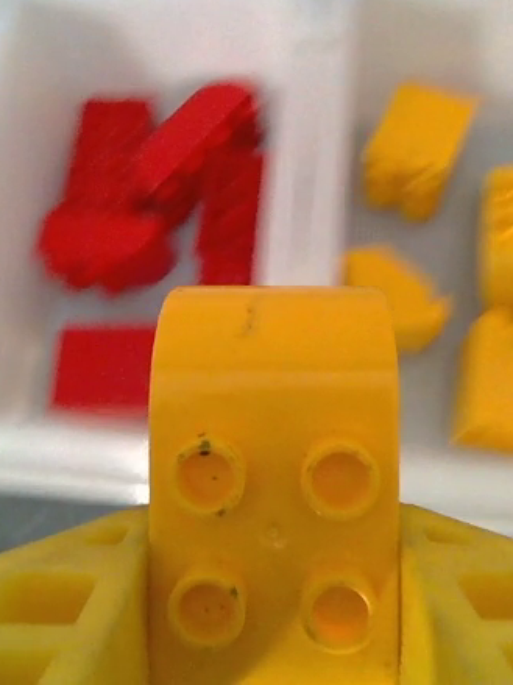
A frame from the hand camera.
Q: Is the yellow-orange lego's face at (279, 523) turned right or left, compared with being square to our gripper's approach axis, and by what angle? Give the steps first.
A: Normal (right, down, forward): [-0.03, 0.03, -1.00]
Fingers: [0.03, -0.49, 0.87]
Result: 0°
